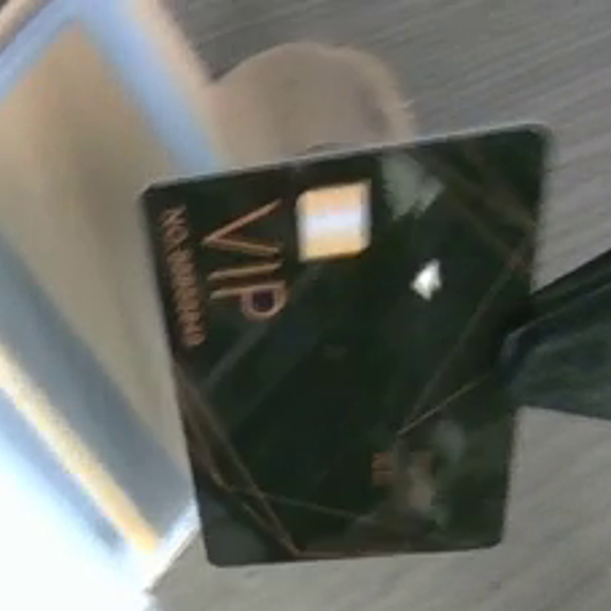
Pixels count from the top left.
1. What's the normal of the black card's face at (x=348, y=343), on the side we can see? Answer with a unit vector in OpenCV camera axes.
x=0.01, y=0.43, z=-0.90
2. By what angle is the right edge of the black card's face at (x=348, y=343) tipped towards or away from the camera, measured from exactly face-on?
away from the camera by 3 deg
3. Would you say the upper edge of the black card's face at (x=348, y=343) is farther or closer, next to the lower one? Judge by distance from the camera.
closer
